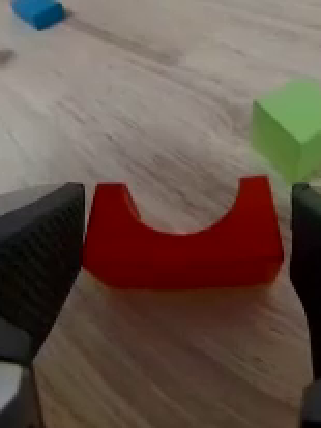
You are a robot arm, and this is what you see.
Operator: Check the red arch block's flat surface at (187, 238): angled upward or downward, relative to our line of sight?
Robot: up
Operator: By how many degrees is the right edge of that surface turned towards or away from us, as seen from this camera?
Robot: towards by 7°
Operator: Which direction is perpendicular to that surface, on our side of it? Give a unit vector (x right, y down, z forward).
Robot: x=-0.18, y=-0.39, z=-0.90
